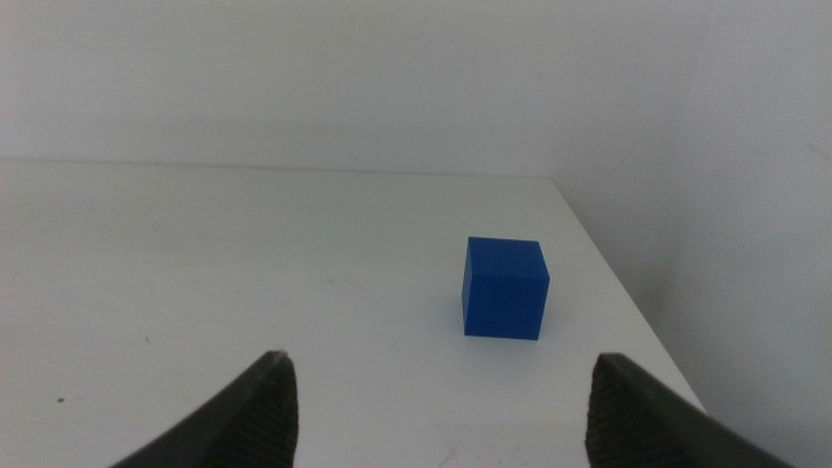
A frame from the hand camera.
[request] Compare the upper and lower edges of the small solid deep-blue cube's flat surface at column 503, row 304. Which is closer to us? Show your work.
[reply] Normal (right, down, forward): x=-0.05, y=0.51, z=-0.86
Result: Upper
